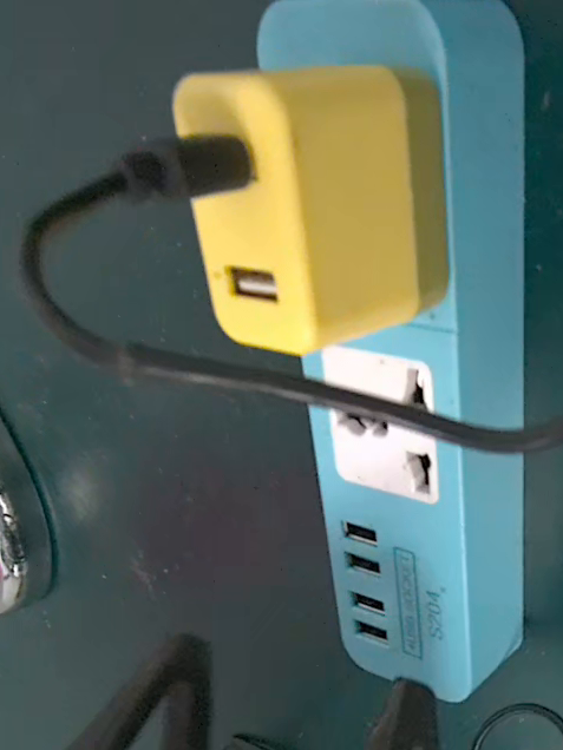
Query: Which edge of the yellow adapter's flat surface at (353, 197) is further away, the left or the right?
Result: the right edge
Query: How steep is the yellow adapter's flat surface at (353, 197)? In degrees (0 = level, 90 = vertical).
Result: 84°
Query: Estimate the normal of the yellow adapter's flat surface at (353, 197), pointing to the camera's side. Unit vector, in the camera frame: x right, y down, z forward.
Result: x=0.64, y=0.08, z=-0.76
